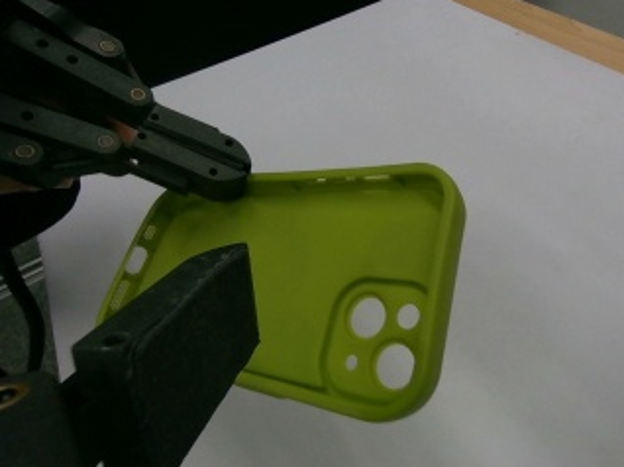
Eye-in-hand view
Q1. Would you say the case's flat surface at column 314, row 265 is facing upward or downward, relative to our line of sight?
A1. Up.

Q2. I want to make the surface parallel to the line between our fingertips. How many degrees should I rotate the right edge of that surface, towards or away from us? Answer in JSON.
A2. {"turn": "away", "degrees": 26}

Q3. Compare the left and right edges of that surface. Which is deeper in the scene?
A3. The left edge.

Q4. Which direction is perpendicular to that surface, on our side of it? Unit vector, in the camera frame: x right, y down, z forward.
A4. x=-0.61, y=-0.38, z=-0.69

